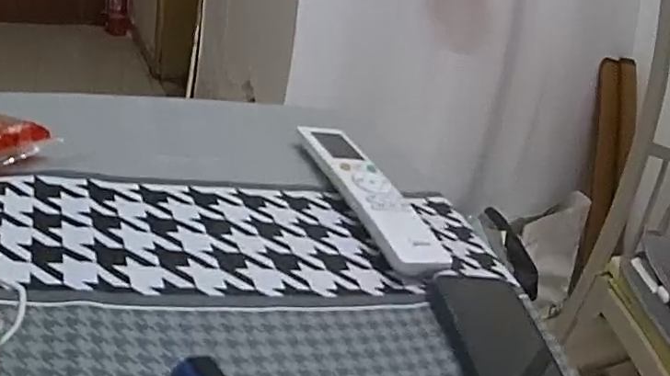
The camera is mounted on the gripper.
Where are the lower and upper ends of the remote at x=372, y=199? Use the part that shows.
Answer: x=432, y=283 and x=306, y=119
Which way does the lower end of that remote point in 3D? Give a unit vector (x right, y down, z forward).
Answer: [0.41, 0.51, -0.76]
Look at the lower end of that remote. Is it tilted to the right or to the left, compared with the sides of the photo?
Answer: to the right
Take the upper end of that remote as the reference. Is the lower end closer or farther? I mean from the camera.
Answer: closer
